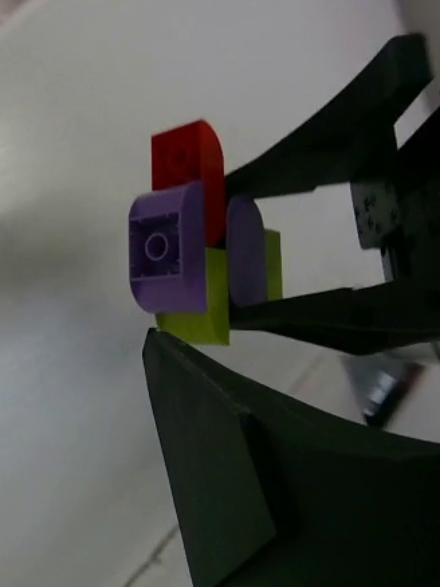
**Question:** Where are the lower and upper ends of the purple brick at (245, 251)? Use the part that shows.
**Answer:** (249, 305) and (242, 196)

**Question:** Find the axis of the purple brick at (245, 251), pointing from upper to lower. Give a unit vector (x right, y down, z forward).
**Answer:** (0.05, 1.00, -0.04)

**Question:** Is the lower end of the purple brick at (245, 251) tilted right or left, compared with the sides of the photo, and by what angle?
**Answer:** Right by 4°

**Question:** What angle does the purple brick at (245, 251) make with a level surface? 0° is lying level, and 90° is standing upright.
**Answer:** 3°

